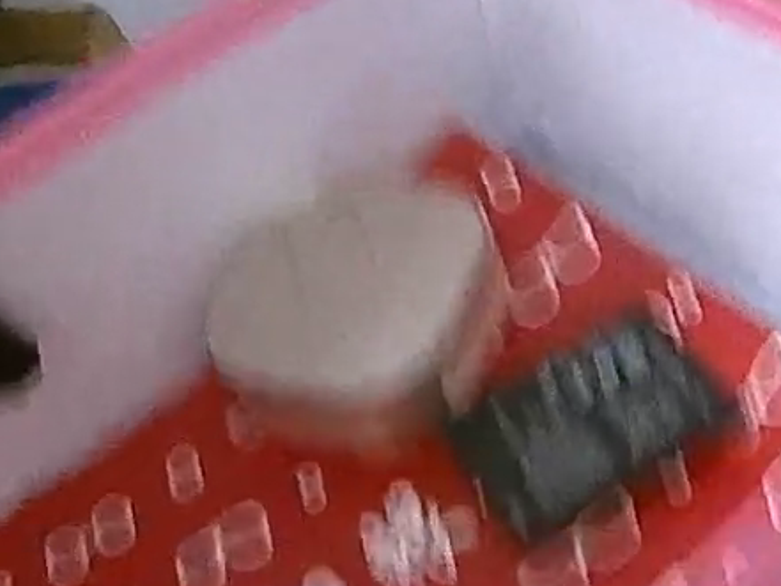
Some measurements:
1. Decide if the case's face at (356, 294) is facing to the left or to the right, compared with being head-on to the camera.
Left
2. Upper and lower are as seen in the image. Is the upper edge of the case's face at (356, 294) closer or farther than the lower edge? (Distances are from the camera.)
Farther
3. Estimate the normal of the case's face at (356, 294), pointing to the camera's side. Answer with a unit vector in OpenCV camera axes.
[-0.27, -0.60, -0.75]
